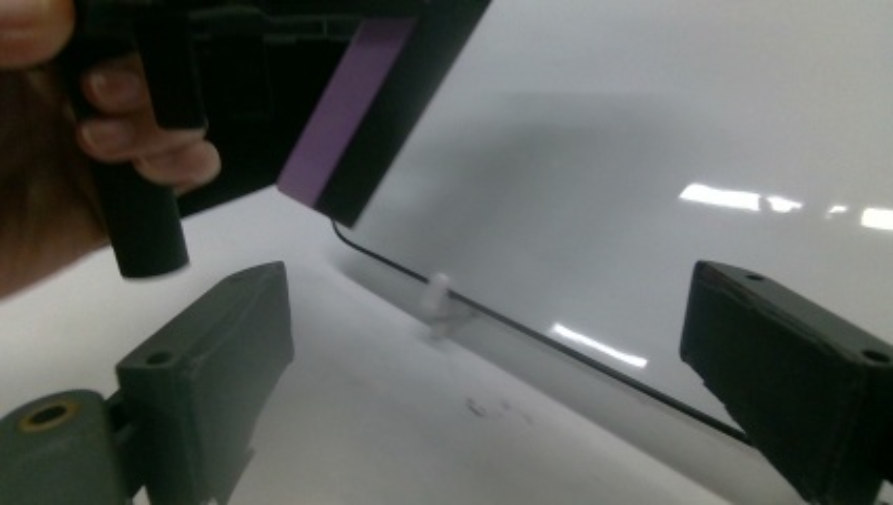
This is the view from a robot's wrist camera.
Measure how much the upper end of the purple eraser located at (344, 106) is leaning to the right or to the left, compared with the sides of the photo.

29° right.

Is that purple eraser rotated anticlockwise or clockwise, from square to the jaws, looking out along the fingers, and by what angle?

33° clockwise.

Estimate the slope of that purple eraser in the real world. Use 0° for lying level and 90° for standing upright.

47°.

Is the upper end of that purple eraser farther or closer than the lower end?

Closer.

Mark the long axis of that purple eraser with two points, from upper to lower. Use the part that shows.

(399, 9) and (293, 198)

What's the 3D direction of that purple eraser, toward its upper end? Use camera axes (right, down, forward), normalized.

(0.55, -0.79, -0.27)

